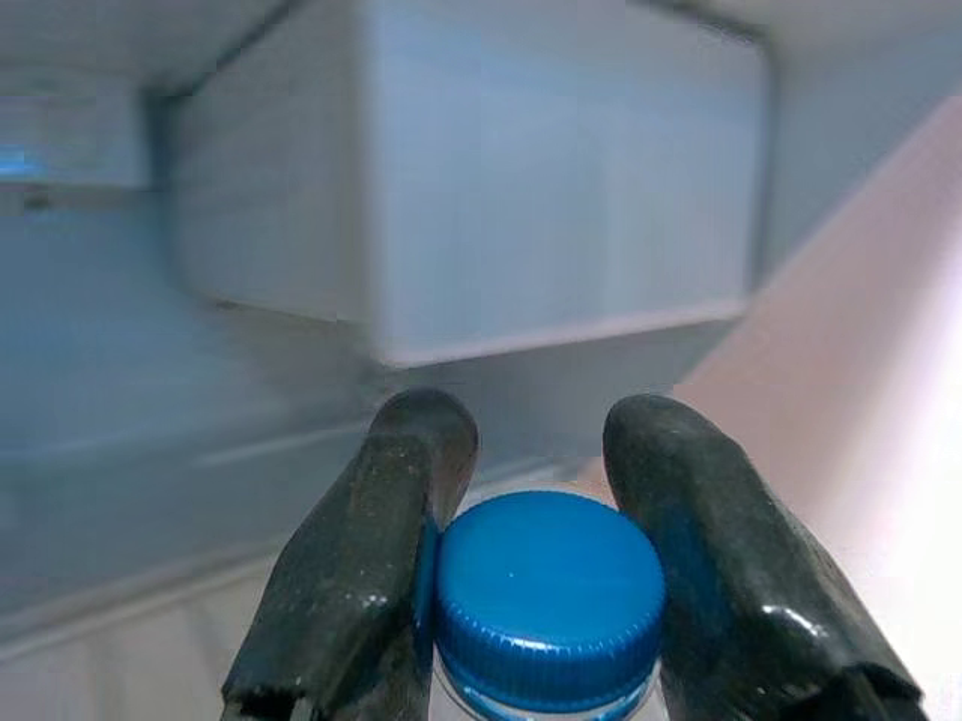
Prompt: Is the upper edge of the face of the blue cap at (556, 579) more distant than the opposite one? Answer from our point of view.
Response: Yes.

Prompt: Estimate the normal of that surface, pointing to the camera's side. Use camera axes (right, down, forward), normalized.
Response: (-0.02, -0.89, -0.45)

